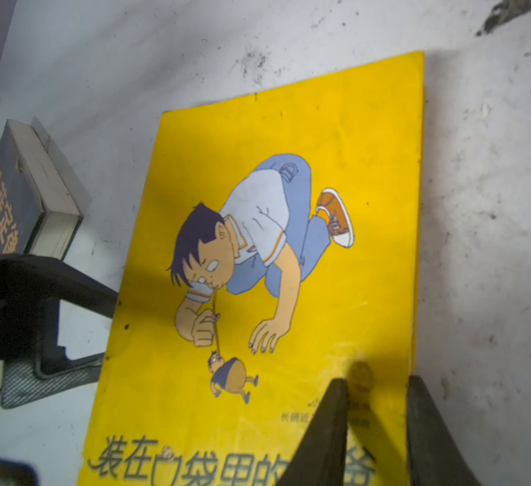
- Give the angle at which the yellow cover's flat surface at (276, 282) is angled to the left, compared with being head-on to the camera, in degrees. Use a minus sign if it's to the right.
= 38
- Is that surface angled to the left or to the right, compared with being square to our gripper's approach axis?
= Left
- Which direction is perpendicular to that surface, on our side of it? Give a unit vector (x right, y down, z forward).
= x=-0.64, y=-0.15, z=-0.75
